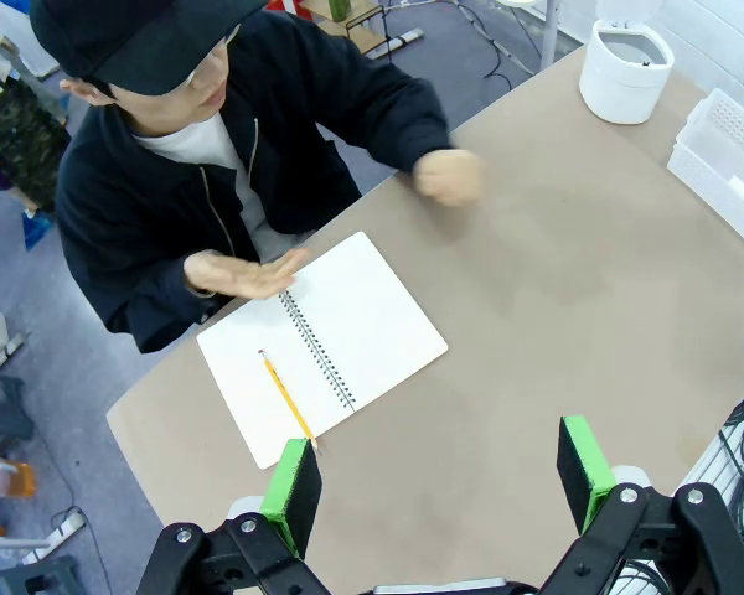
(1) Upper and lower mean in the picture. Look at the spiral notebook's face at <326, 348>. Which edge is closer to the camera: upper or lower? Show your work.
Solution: Normal (right, down, forward): (-0.14, -0.36, -0.92)
Result: the lower edge
